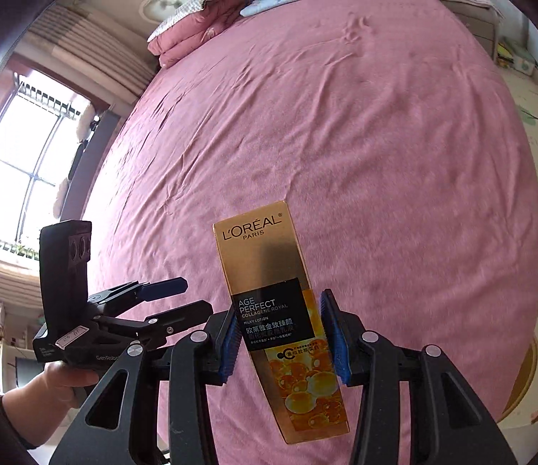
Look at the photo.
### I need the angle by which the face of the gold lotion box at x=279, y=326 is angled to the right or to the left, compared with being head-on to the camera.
7 degrees to the left.

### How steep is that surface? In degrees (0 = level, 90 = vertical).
23 degrees.

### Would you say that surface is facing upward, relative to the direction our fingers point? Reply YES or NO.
YES

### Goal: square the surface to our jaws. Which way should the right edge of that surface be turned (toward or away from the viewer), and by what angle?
Turn it 6 degrees away from the viewer.

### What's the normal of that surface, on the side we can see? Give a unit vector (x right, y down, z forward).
[-0.16, -0.16, -0.97]

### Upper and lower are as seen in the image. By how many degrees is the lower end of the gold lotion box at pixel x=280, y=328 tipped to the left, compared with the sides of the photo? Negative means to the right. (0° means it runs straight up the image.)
-17

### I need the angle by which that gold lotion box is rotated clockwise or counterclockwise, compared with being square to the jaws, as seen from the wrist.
17 degrees counterclockwise.

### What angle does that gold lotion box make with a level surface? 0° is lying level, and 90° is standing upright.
13 degrees.

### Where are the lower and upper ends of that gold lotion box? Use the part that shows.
x=318, y=442 and x=247, y=210

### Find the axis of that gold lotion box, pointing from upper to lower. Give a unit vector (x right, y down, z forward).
[0.26, 0.94, -0.20]

